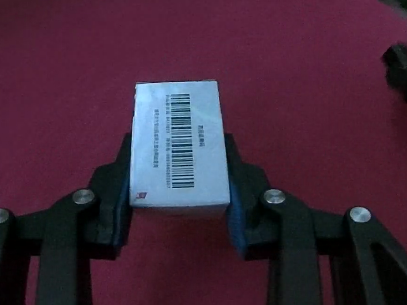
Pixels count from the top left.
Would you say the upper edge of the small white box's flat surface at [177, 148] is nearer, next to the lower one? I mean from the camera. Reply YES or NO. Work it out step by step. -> Normal (right, down, forward): [0.07, -0.39, -0.92]
Result: NO
